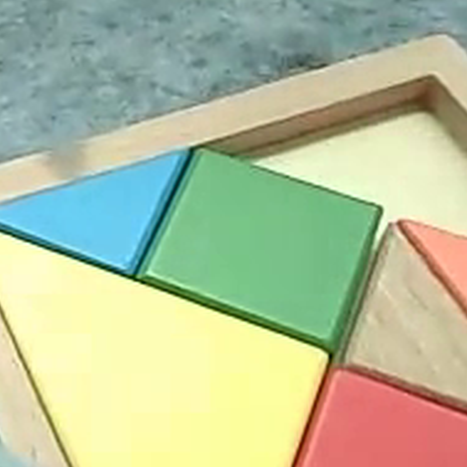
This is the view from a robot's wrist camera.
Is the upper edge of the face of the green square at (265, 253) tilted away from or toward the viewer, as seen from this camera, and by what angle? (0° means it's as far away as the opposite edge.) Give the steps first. Normal (right, down, forward): [0.16, -0.60, -0.79]
Result: away from the viewer by 36°
